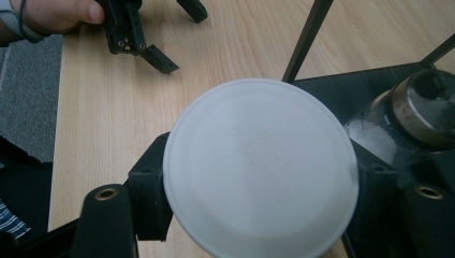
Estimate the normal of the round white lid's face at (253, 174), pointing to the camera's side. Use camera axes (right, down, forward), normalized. x=0.02, y=-0.38, z=-0.92
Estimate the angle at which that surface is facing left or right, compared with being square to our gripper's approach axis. right by 1°
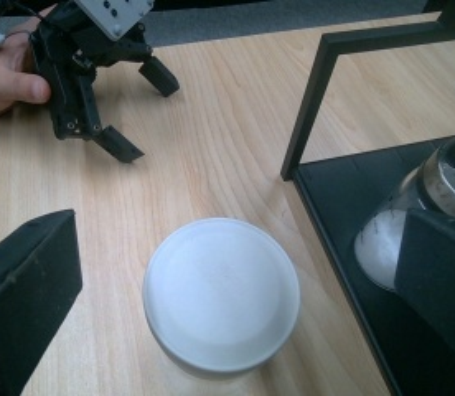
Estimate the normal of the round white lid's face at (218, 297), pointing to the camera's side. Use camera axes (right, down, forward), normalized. x=0.07, y=-0.54, z=-0.84
